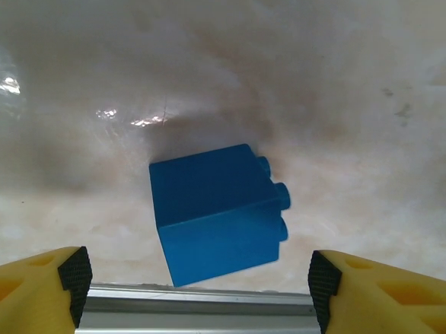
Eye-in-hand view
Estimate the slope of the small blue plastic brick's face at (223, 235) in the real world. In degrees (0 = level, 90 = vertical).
1 deg.
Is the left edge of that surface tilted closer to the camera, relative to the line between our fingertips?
Yes.
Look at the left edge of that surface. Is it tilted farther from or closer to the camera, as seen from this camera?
Closer.
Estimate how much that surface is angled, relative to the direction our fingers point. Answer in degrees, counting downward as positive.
6
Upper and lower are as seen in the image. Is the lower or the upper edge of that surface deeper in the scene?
Lower.
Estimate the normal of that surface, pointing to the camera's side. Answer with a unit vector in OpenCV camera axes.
x=0.27, y=0.56, z=-0.79
